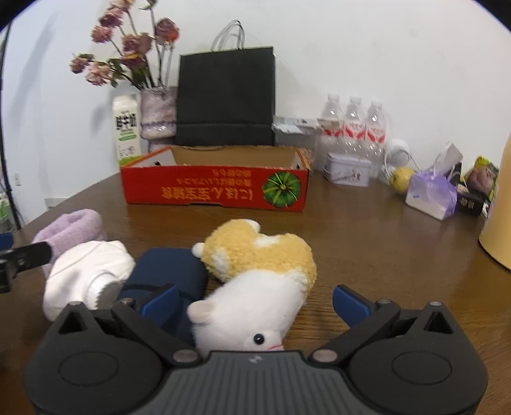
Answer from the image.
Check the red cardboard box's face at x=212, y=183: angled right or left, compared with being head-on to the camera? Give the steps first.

Normal (right, down, forward): x=-0.09, y=0.42, z=-0.90
Result: left

